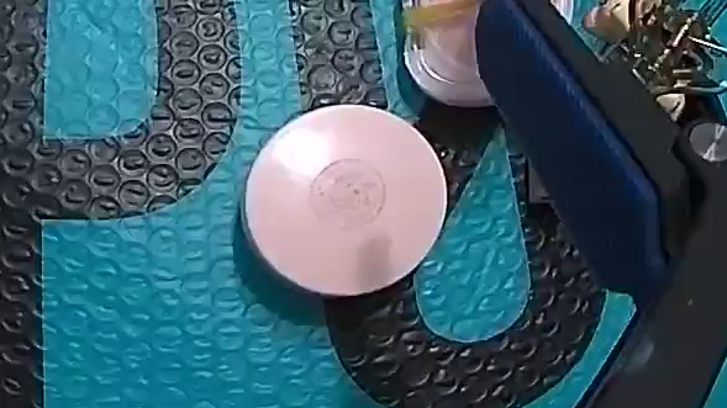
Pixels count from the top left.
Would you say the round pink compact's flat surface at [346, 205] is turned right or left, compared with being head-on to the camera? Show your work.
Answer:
Normal (right, down, forward): (0.22, -0.15, -0.96)
Result: right
